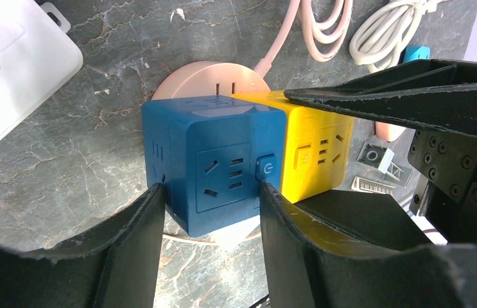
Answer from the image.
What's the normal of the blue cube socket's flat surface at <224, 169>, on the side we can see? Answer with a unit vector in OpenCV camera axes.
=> x=0.59, y=0.27, z=-0.77
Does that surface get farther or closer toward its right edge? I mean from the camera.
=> Farther.
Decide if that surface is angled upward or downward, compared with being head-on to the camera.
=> Down.
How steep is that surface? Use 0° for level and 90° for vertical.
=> 4°.
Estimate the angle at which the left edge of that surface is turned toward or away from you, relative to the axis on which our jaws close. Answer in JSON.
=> {"direction": "toward", "degrees": 31}
